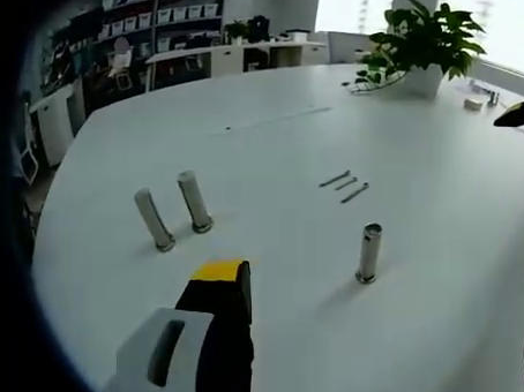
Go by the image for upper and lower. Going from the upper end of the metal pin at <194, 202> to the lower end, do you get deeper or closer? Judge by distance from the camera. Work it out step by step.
Ends: lower <205, 231>; upper <184, 171>
Axis, upper to lower (right, down, forward): x=0.14, y=0.79, z=0.60
Result: deeper

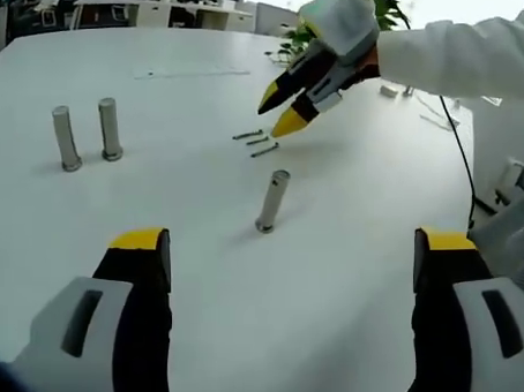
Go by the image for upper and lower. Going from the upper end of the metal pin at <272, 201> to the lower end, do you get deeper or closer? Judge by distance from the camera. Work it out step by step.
Ends: lower <262, 232>; upper <283, 170>
Axis, upper to lower (right, down, forward): x=-0.21, y=0.70, z=0.69
Result: deeper

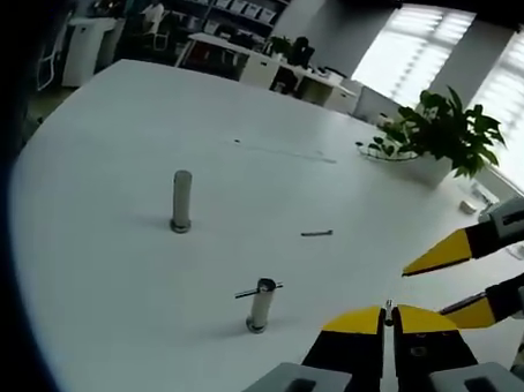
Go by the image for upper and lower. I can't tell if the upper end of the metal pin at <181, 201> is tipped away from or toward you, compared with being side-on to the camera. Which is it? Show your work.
Ends: upper <183, 170>; lower <181, 233>
Axis, lower to upper (right, down, forward): x=0.23, y=-0.82, z=-0.53
Result: toward me

